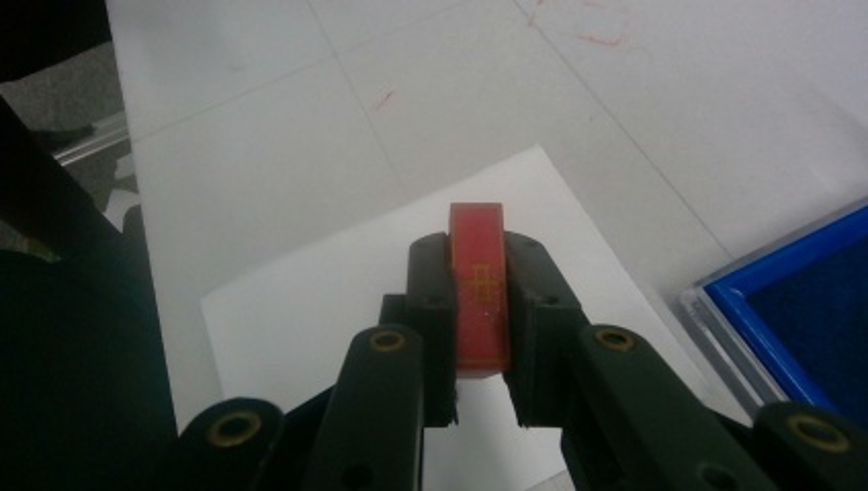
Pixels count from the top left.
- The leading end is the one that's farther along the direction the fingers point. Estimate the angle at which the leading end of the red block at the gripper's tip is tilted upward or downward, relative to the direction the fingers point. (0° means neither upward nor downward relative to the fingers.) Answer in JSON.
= {"direction": "up", "degrees": 51}
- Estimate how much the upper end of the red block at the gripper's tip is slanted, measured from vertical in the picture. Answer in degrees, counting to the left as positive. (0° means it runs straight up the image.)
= 4
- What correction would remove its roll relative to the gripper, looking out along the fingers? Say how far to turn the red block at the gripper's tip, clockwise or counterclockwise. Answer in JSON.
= {"turn": "CW", "degrees": 2}
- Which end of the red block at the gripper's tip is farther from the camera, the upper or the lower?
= The upper end.
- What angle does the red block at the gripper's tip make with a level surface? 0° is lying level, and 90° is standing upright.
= 3 degrees.
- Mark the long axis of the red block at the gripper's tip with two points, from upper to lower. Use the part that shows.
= 474,202 and 486,377
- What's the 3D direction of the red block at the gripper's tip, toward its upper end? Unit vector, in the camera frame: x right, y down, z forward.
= (-0.03, -0.93, 0.36)
